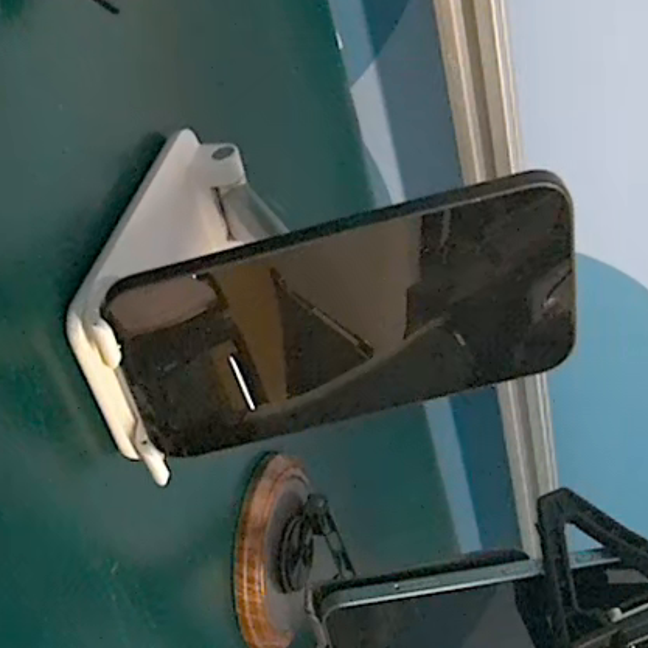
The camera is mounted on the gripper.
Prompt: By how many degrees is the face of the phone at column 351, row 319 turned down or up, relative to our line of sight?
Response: 40 degrees down

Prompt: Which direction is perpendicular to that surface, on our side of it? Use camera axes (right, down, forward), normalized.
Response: (0.12, 0.64, -0.76)

